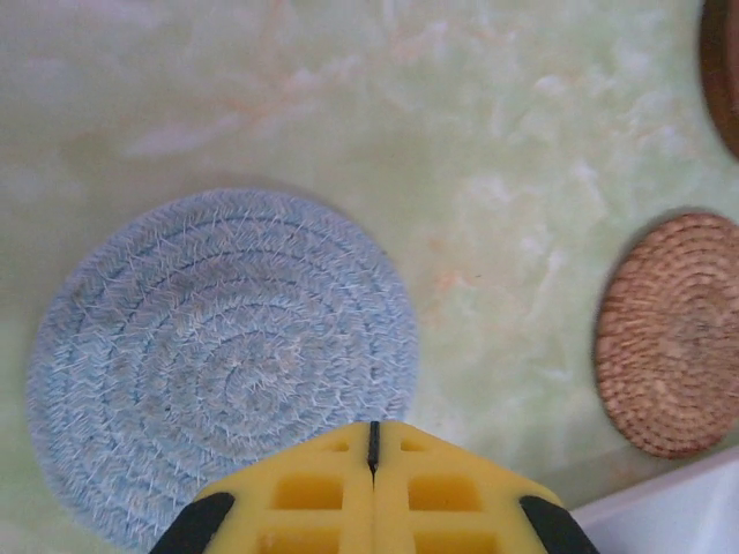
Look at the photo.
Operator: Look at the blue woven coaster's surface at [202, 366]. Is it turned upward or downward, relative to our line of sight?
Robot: Downward.
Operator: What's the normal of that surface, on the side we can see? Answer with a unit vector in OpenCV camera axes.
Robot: [0.34, 0.09, -0.94]
